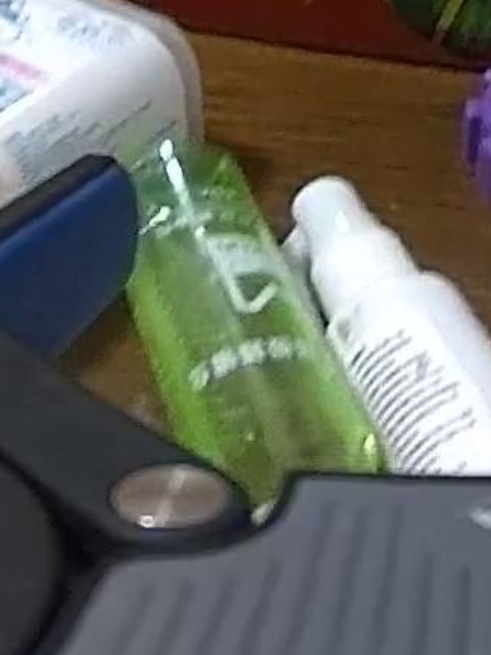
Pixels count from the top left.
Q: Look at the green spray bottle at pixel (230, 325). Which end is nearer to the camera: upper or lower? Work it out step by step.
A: Ends: upper (158, 142); lower (310, 503)
Axis, lower to upper (right, down, forward): x=-0.30, y=-0.72, z=0.62
Result: lower
